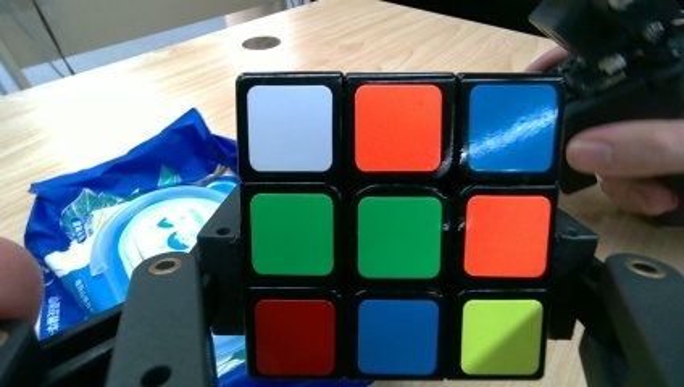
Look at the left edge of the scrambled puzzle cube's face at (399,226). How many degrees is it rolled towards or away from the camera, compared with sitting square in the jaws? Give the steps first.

Normal (right, down, forward): [-0.05, 0.12, -0.99]
Line between the fingertips: [1.00, 0.00, 0.00]
Result: 3 deg away

